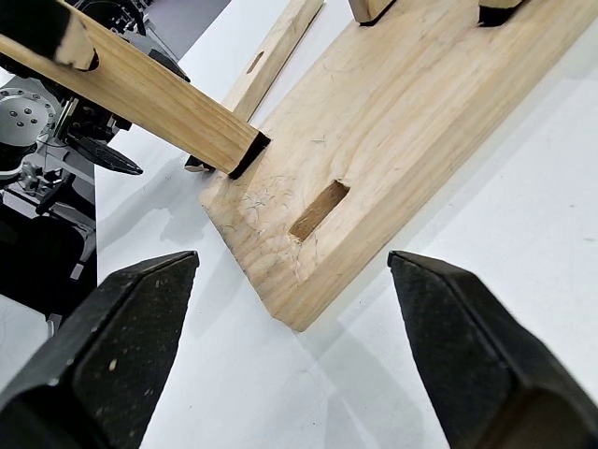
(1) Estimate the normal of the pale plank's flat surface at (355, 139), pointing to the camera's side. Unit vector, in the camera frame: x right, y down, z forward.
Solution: x=-0.53, y=-0.48, z=-0.69
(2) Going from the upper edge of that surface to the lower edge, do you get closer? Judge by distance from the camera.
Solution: yes
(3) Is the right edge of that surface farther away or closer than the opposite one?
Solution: closer
